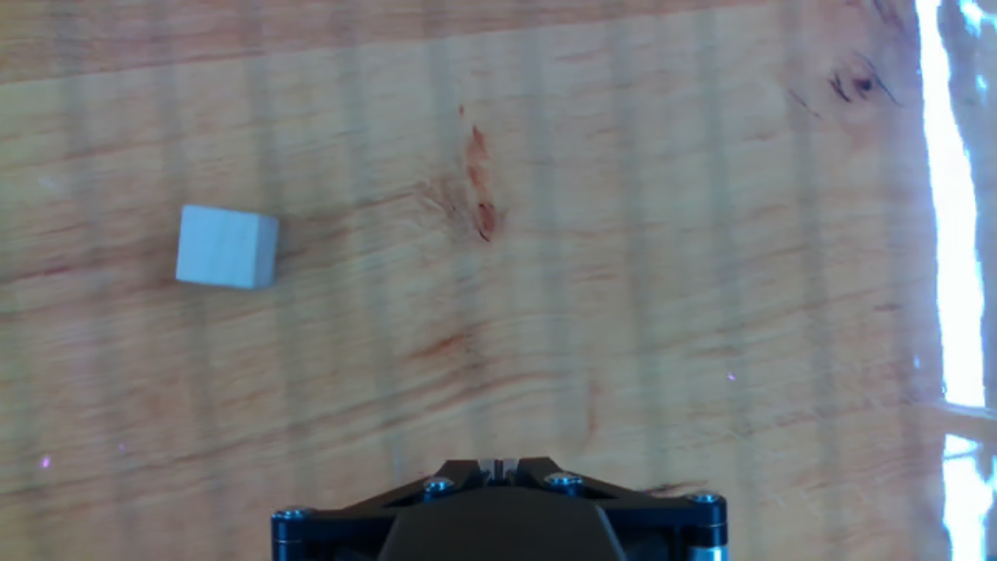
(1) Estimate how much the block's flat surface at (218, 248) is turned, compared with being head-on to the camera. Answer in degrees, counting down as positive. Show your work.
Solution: Normal (right, down, forward): [0.10, 0.00, -0.99]
Result: -3
